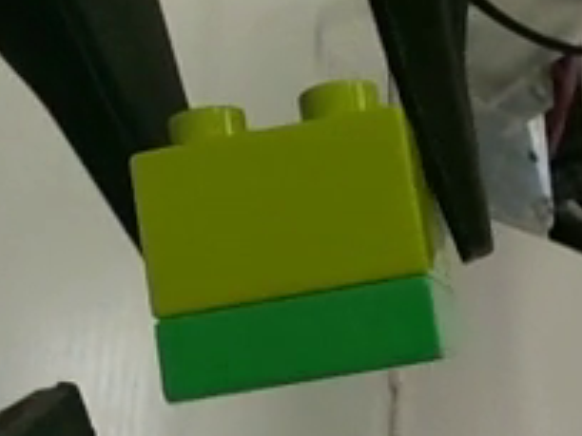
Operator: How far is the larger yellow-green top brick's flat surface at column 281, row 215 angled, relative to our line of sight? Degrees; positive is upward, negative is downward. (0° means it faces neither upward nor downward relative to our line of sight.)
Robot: 8
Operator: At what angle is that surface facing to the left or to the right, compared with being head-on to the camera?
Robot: To the left by 12 degrees.
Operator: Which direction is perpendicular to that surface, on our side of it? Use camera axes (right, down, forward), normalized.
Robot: (-0.21, -0.13, -0.97)
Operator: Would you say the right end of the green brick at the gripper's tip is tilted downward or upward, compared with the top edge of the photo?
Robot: Upward.
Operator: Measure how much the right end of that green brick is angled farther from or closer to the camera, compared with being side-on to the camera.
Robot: Closer to the camera by 11 degrees.
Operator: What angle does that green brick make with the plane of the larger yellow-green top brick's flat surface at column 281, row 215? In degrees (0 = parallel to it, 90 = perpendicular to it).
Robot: 0 degrees.
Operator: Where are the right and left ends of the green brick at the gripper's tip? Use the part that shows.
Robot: column 450, row 313 and column 161, row 366
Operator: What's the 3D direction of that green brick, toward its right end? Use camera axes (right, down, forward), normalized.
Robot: (0.97, -0.19, -0.17)
